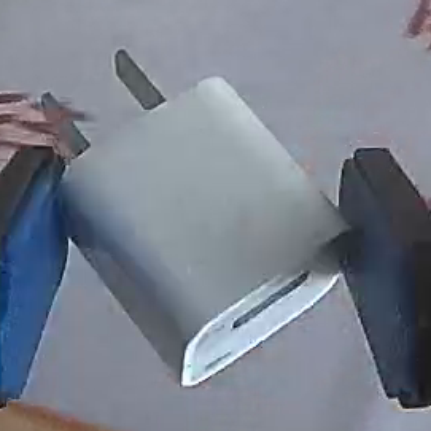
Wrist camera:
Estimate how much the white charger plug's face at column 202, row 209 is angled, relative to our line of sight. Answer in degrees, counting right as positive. 1
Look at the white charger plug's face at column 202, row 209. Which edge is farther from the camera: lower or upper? the upper edge
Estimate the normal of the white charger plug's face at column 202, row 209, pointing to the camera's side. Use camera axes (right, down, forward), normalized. (0.02, -0.41, -0.91)
